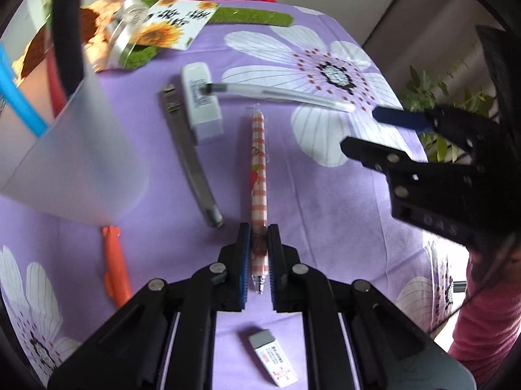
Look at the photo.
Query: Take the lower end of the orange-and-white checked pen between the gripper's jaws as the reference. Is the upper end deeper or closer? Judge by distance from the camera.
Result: deeper
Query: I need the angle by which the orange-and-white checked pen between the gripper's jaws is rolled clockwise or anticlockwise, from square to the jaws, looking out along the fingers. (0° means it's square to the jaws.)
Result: anticlockwise by 1°
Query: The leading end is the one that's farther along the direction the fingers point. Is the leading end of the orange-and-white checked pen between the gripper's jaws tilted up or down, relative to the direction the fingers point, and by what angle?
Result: up by 56°
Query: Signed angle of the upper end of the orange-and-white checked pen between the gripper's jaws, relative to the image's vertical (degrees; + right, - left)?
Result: -1
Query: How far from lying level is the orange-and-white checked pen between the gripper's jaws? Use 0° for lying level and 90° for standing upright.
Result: 0°
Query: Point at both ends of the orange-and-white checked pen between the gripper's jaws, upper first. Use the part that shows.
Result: <258, 112> and <260, 293>
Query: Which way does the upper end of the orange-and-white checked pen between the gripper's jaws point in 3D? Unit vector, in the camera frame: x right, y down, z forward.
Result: [-0.01, -0.97, 0.25]
